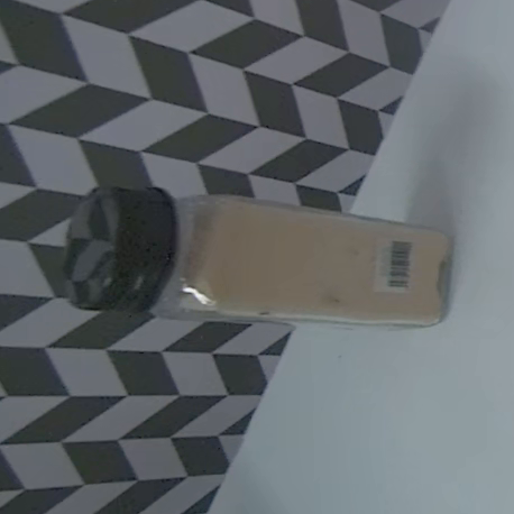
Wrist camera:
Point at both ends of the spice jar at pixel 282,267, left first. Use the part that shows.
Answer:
65,241 and 448,287
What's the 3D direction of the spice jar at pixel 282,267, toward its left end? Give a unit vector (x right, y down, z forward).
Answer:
[-0.91, -0.18, -0.36]
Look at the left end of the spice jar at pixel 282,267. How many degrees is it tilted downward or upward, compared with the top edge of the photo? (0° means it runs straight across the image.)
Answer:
7 degrees upward
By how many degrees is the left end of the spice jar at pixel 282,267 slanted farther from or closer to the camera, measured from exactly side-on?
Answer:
23 degrees closer to the camera
